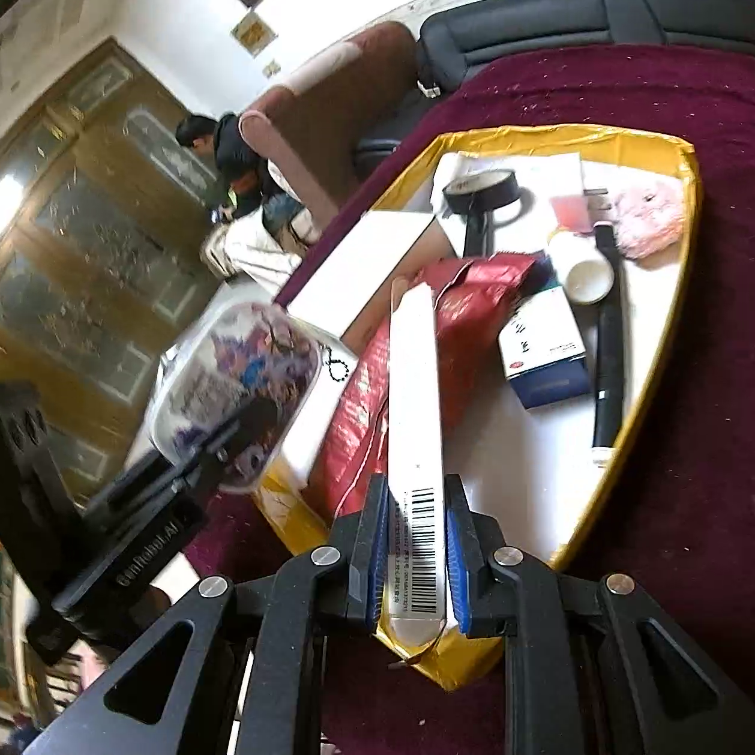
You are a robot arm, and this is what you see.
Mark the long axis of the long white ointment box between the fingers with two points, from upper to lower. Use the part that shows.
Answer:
[414, 282] and [413, 657]
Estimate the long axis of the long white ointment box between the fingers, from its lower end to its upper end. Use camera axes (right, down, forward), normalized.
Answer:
[0.06, -0.83, 0.55]
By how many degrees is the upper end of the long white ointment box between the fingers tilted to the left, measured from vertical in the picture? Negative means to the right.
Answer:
0
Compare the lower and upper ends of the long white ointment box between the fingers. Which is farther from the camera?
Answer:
upper
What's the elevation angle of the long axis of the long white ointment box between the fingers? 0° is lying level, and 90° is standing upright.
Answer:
2 degrees
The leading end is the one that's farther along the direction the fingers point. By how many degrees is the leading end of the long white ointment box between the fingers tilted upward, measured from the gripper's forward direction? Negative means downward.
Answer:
43
